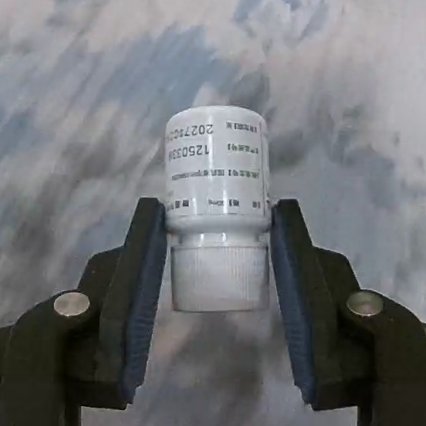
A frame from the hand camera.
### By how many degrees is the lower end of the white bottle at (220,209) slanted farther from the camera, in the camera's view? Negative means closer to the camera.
7

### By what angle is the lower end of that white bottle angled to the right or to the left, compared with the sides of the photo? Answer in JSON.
{"direction": "right", "degrees": 1}

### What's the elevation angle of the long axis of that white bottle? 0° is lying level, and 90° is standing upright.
26 degrees

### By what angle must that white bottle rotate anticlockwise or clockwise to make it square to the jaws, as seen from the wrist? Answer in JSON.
{"turn": "clockwise", "degrees": 1}

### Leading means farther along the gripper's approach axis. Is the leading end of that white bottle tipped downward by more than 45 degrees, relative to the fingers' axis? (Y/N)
N

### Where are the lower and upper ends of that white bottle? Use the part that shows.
(223,313) and (218,105)

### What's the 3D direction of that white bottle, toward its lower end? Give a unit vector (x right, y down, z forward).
x=0.02, y=0.99, z=0.13

